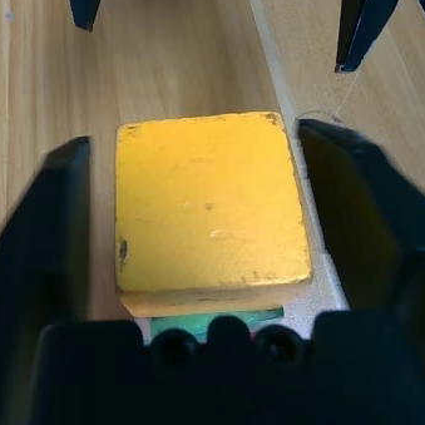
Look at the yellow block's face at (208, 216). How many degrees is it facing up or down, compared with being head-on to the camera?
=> up by 21 deg
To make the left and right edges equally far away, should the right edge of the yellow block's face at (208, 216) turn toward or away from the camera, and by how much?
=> 0 deg
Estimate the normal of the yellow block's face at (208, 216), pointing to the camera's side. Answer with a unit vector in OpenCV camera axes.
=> (0.01, -0.37, -0.93)
